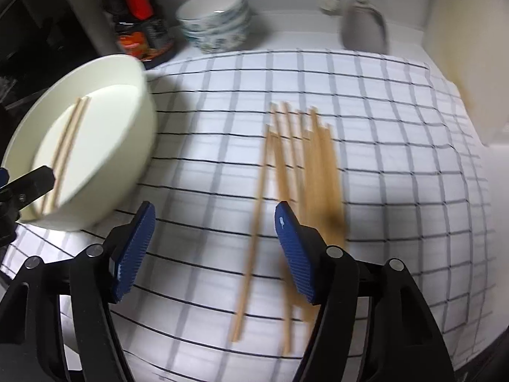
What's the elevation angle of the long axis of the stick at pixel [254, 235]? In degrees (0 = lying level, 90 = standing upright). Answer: 0 degrees
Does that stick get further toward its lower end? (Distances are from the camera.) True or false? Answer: false
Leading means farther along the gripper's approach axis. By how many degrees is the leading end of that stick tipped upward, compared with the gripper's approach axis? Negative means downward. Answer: 44
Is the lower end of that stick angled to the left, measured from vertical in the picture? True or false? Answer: true
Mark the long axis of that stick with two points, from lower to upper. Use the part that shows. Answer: [233, 341] and [267, 125]
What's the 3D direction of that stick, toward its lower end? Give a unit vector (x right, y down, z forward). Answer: [-0.12, 0.91, -0.39]
